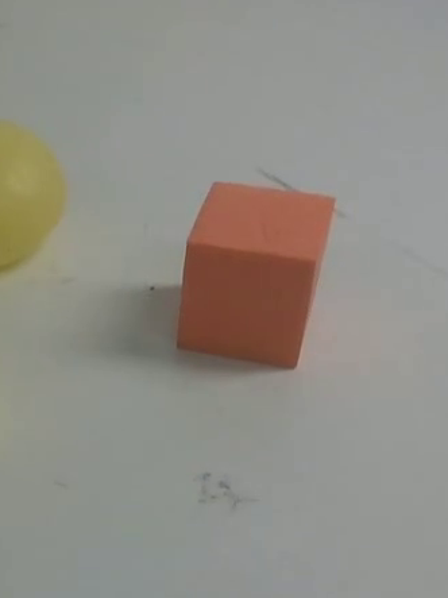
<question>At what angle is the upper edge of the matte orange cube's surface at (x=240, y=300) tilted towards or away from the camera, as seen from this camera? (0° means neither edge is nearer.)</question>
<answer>33 degrees towards the camera</answer>
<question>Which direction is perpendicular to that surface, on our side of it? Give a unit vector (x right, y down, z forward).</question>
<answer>x=-0.18, y=0.54, z=-0.82</answer>
